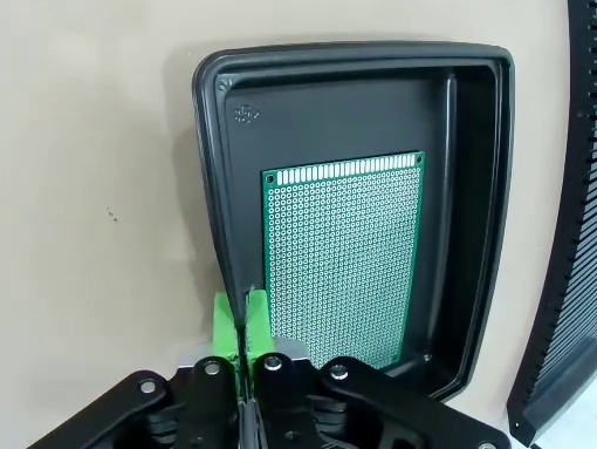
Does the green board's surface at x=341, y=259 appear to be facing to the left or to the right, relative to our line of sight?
Right.

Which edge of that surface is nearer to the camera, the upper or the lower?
Upper.

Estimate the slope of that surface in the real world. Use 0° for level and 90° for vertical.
2 degrees.

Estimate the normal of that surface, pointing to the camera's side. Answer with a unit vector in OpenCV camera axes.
x=0.45, y=0.34, z=-0.83

